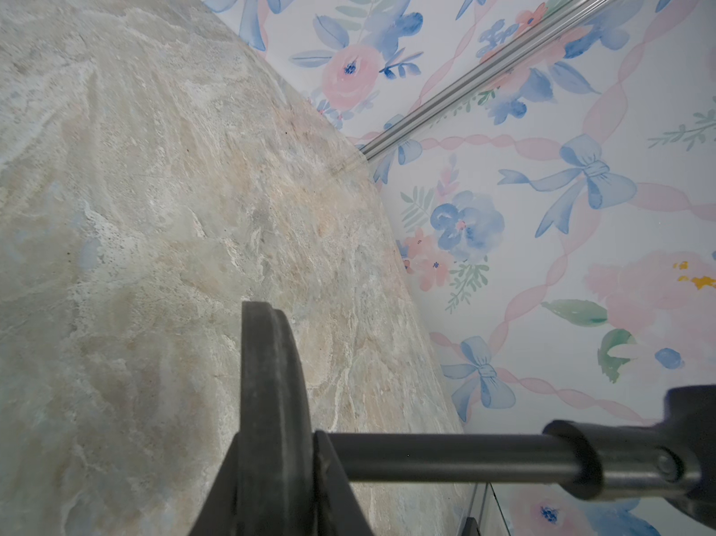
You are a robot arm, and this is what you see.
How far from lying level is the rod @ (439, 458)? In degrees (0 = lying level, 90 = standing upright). 49°.
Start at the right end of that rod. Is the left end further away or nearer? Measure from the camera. Nearer.
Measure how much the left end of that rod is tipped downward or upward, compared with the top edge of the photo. 0°.
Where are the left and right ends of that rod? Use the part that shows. (330, 458) and (581, 459)
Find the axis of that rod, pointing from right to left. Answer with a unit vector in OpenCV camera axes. (-0.97, 0.01, -0.23)
